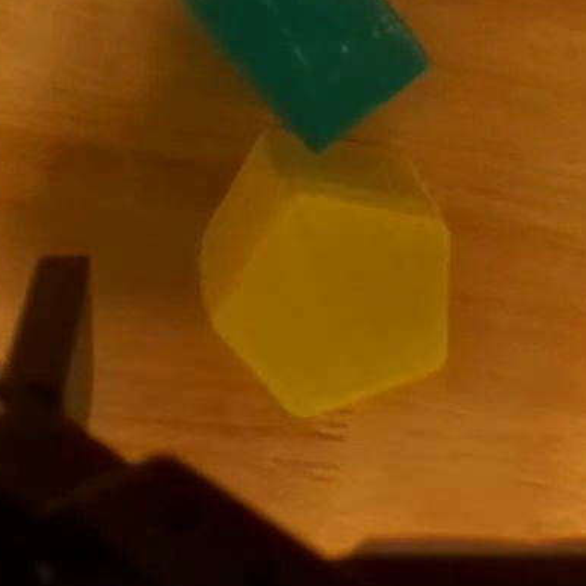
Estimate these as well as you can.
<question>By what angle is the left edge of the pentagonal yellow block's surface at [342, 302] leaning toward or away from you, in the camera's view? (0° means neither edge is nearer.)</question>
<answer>7 degrees toward me.</answer>
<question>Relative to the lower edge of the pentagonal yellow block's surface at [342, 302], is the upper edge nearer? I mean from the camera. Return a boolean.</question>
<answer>True</answer>
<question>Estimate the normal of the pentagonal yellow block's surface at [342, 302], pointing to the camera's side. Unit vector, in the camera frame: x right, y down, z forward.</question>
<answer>x=0.08, y=0.40, z=-0.91</answer>
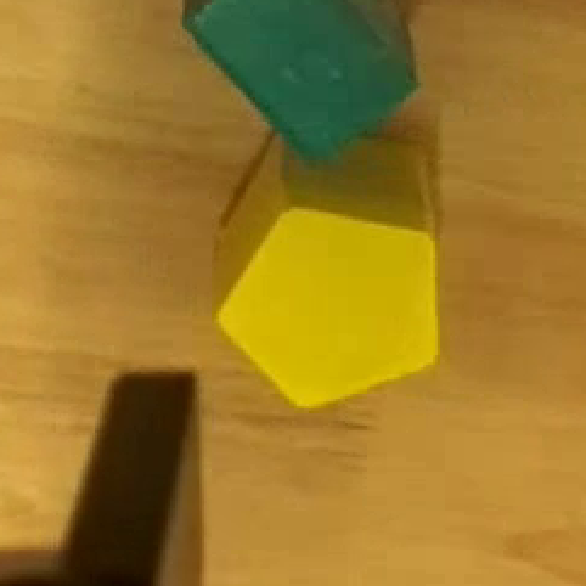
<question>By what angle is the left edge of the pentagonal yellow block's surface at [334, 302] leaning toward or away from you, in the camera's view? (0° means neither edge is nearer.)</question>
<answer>0 degrees.</answer>
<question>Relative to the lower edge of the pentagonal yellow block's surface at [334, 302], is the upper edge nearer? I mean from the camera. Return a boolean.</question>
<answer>True</answer>
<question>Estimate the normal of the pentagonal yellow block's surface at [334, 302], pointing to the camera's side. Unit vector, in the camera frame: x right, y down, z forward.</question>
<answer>x=-0.02, y=0.46, z=-0.89</answer>
